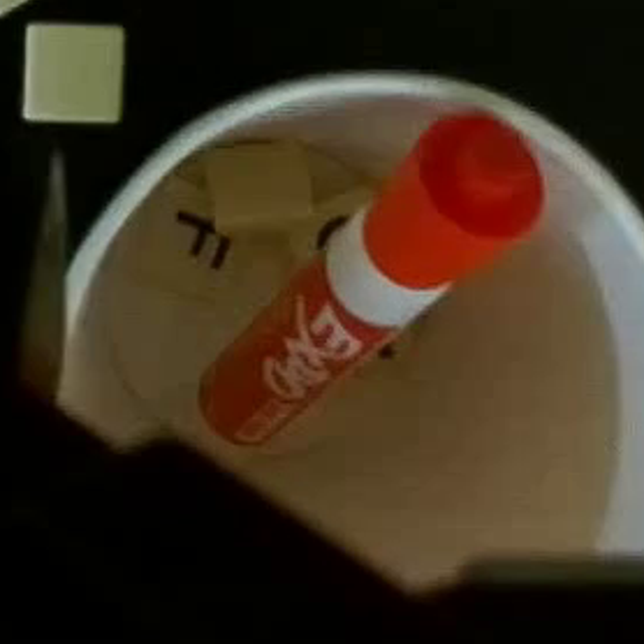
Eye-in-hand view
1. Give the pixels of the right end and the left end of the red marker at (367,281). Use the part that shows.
(522,138) and (210,425)
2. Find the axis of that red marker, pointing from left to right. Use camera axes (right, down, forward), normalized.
(0.38, -0.35, -0.86)
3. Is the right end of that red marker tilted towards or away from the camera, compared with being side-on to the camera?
Towards the camera.
